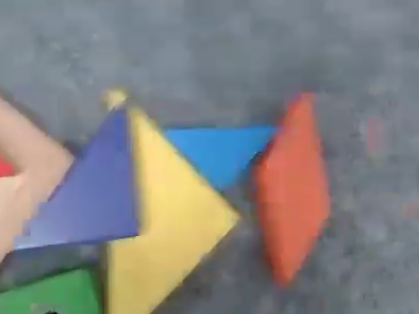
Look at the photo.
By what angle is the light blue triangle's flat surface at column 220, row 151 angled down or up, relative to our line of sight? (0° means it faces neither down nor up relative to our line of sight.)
10° up.

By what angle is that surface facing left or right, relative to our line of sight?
23° right.

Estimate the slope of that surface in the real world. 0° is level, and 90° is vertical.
3°.

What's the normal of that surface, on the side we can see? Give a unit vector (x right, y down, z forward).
x=0.36, y=-0.15, z=-0.92

